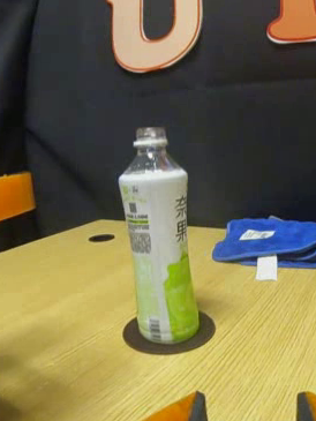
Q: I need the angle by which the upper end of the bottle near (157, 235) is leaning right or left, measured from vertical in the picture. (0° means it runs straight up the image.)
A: 5° left
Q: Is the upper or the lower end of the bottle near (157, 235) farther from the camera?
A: Lower
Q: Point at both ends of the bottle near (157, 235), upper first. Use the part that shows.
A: (150, 127) and (170, 343)
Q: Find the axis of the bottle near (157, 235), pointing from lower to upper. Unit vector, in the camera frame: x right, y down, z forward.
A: (-0.07, -0.98, -0.17)
